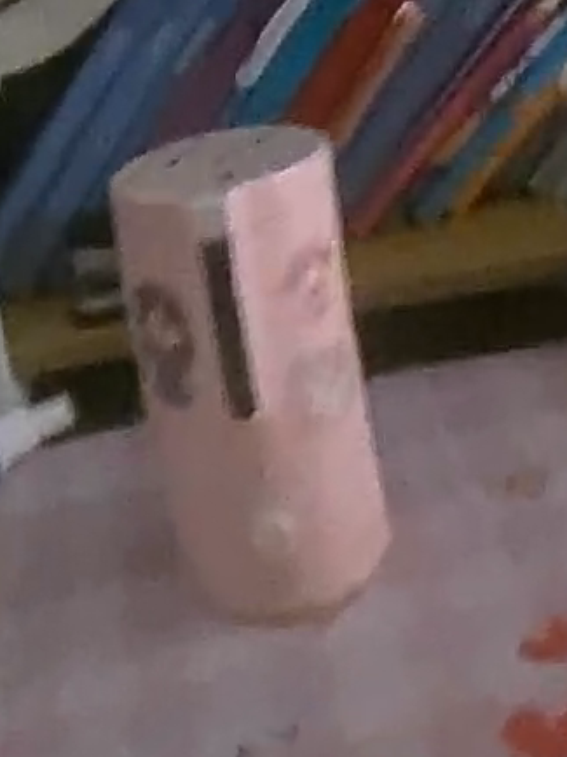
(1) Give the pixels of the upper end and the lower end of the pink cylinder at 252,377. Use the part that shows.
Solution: 219,132 and 304,619
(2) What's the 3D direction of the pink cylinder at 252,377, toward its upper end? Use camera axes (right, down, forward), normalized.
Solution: (-0.17, -0.90, -0.40)
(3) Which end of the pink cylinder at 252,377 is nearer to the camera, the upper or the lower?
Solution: The upper end
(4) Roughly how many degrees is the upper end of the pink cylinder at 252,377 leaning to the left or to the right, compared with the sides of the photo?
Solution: To the left by 10°
